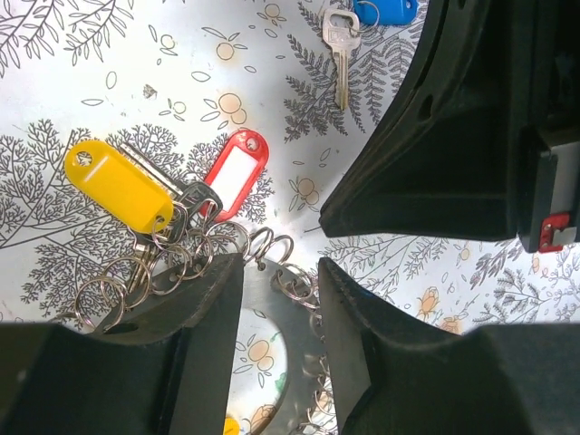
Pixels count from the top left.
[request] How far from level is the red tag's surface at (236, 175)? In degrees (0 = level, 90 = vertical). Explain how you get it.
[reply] Normal (right, down, forward): (0.43, 0.12, -0.90)
Up: (0.47, 0.12, -0.88)
Result: 3 degrees
